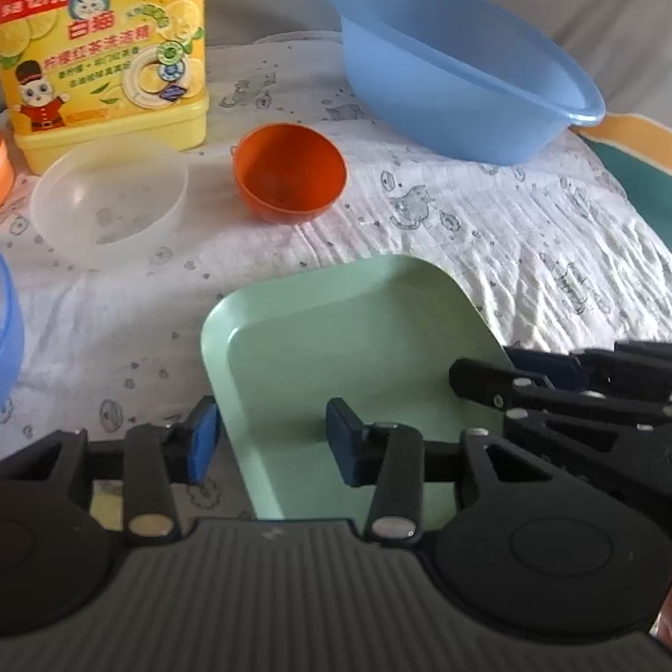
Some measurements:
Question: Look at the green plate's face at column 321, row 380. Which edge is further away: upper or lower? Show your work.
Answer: Normal (right, down, forward): (0.23, -0.44, -0.87)
Result: The upper edge.

